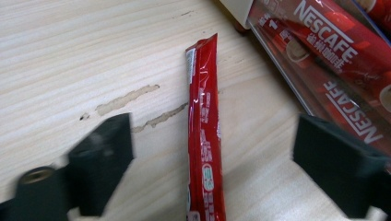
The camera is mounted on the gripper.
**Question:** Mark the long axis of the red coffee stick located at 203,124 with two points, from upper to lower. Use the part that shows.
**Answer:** 200,35 and 206,220

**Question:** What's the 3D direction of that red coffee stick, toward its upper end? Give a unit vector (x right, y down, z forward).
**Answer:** x=-0.01, y=-0.92, z=0.40

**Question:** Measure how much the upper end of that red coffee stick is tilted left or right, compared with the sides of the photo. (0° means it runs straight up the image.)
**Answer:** 2° left

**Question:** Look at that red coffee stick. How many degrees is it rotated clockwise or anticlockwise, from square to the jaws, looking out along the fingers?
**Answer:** 1° anticlockwise

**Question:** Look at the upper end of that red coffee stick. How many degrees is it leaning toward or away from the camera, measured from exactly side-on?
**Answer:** 23° away from the camera

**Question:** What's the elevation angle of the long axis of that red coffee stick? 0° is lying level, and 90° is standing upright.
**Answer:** 1°

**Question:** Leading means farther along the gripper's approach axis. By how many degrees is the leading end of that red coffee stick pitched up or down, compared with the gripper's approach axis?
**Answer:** 49° up

